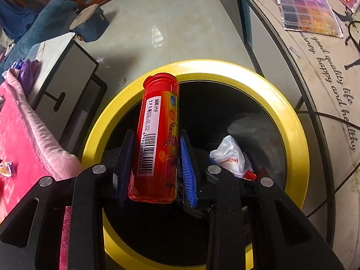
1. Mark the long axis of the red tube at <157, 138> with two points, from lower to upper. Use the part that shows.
<151, 202> and <163, 72>
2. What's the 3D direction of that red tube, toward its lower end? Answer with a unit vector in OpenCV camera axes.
(-0.02, 0.92, -0.39)
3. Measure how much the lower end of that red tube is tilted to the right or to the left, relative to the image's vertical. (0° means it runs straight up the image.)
5° left.
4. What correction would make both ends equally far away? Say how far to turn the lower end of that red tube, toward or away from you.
Turn it 25° away from me.
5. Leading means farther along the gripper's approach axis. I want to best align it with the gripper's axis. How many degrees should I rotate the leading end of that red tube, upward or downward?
Turn it 39° down.
